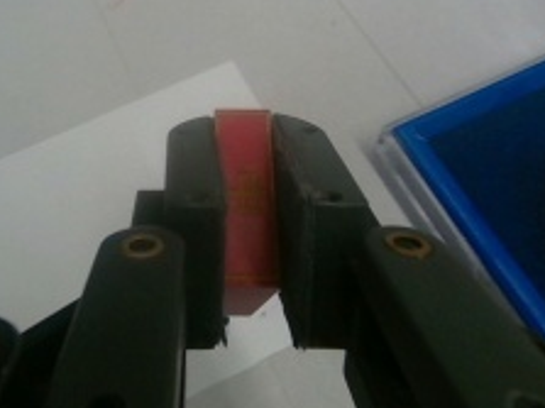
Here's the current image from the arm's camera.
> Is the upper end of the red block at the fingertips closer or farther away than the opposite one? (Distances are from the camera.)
farther away
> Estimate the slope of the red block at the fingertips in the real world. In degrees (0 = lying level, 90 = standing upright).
3 degrees
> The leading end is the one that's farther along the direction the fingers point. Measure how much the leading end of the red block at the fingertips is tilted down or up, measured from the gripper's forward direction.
up by 41 degrees
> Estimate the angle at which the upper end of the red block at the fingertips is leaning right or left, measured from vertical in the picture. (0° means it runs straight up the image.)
left by 4 degrees
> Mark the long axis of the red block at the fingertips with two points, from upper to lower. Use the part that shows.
(243, 110) and (257, 313)
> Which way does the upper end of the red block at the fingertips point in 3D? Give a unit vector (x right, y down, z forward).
[-0.08, -0.92, 0.38]
